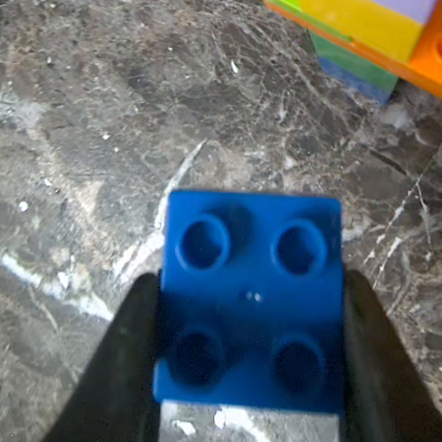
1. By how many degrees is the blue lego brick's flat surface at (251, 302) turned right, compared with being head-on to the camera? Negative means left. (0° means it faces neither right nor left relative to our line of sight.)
-2
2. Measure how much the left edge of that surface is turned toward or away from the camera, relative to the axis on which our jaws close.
3° away
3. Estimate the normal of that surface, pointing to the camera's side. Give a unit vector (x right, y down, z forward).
(-0.09, 0.03, -1.00)
